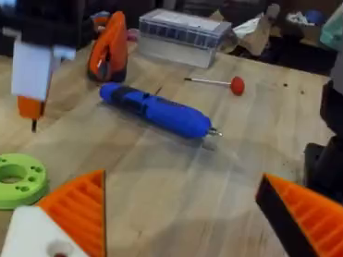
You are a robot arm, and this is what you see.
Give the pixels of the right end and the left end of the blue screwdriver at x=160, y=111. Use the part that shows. x=221, y=135 and x=100, y=87
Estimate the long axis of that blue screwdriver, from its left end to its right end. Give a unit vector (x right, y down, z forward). [0.86, 0.38, -0.34]
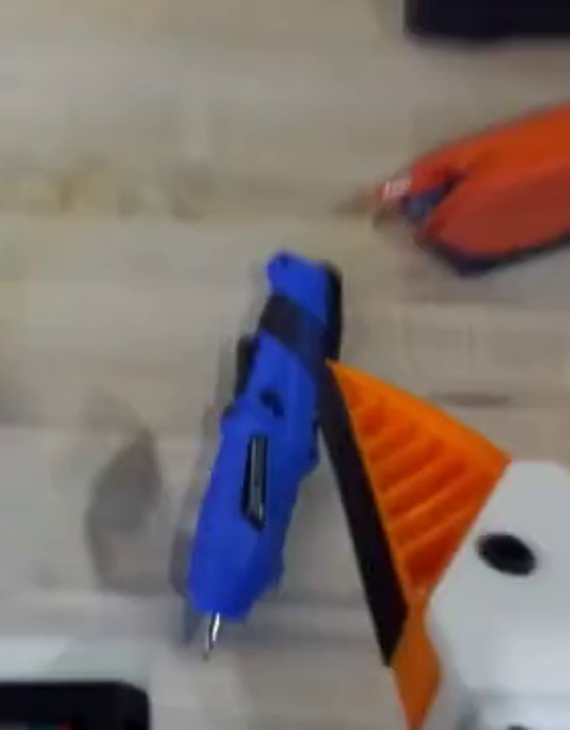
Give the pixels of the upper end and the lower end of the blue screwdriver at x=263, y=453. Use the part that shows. x=313, y=258 and x=210, y=656
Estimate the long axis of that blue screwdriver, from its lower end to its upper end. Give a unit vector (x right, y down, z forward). [0.24, -0.93, 0.28]
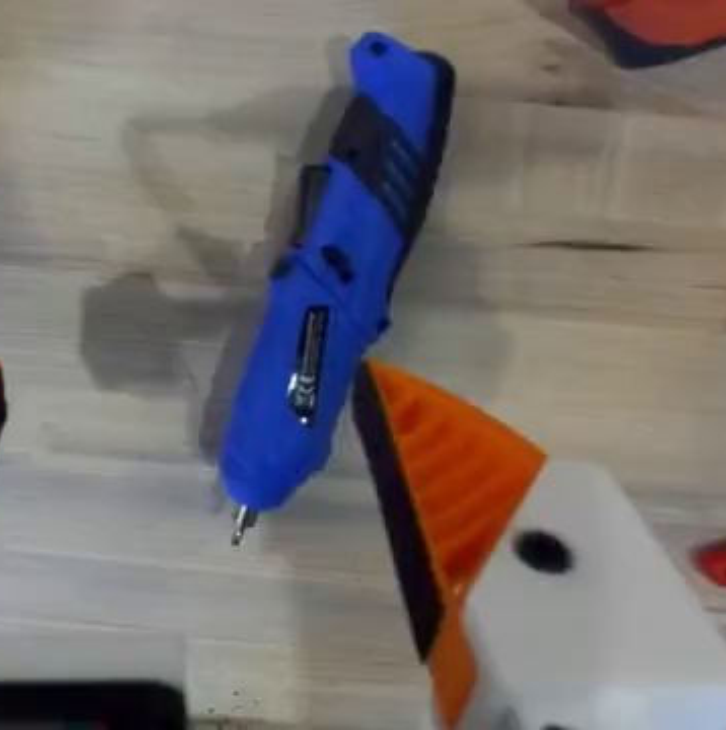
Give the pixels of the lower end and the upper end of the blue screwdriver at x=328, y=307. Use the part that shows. x=232, y=543 and x=433, y=49
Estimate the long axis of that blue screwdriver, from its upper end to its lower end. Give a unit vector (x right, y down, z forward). [-0.38, 0.92, 0.11]
